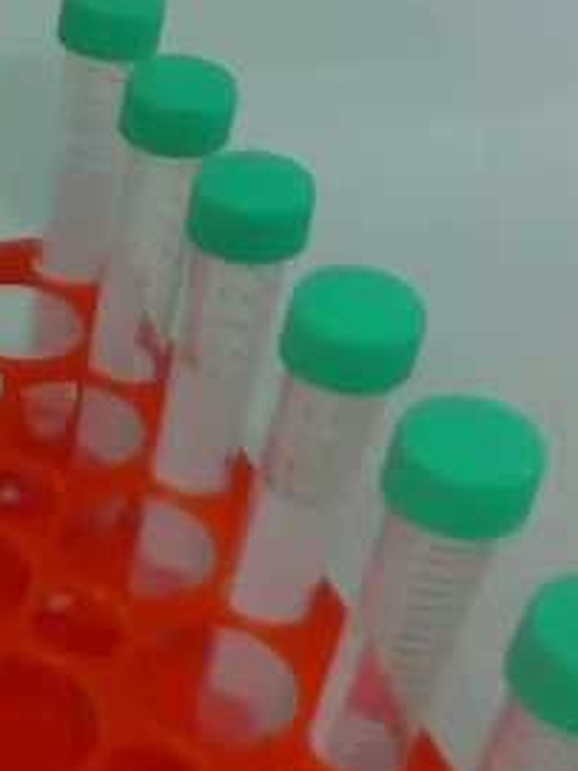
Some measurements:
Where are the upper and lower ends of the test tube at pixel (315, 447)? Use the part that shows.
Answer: (373, 269) and (259, 621)
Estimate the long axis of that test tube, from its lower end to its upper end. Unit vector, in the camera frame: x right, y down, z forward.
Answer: [0.20, -0.73, -0.65]
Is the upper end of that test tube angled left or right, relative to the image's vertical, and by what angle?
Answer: 18° right.
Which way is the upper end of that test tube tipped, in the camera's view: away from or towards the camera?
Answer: Towards.
